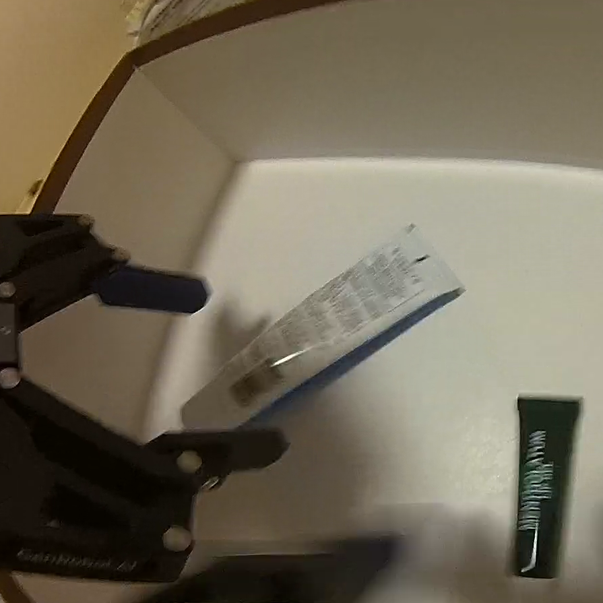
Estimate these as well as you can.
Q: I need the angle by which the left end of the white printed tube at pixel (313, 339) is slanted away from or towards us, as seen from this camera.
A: Away from us by 4°.
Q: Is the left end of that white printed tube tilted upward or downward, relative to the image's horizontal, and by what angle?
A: Downward by 35°.
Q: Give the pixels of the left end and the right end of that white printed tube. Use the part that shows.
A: (189, 433) and (443, 254)
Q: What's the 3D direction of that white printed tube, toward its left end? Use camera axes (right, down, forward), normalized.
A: x=-0.83, y=0.55, z=0.04
